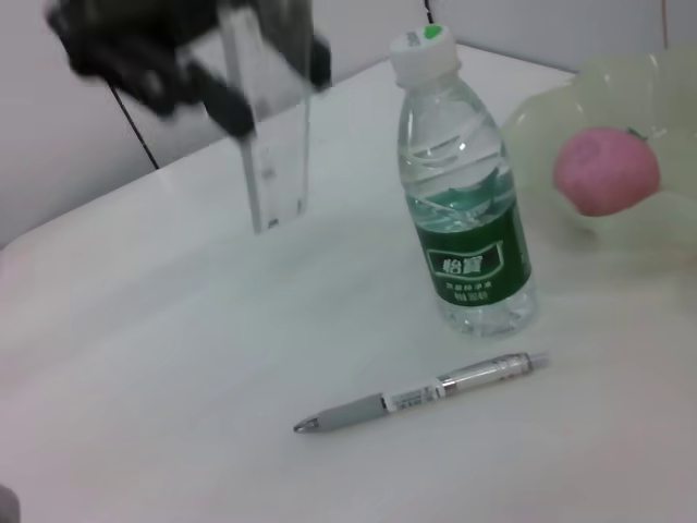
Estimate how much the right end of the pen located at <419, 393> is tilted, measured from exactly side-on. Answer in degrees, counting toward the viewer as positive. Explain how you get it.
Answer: Ends: right <546, 356>; left <294, 431>
Axis, left to right (right, down, forward): [0.95, -0.31, -0.10]
Result: 3
